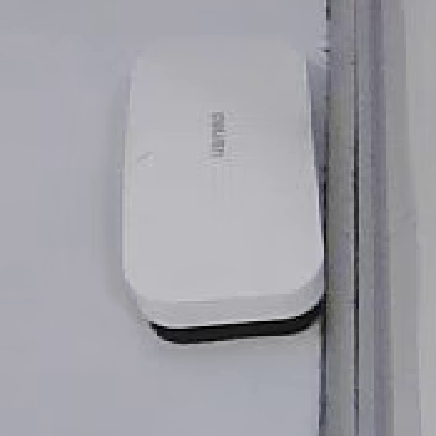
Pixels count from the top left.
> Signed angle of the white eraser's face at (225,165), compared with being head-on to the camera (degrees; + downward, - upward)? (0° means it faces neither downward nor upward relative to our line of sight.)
-50
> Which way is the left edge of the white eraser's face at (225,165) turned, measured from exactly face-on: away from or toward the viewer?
away
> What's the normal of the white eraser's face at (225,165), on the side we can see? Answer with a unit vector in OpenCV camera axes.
x=-0.16, y=-0.73, z=-0.67
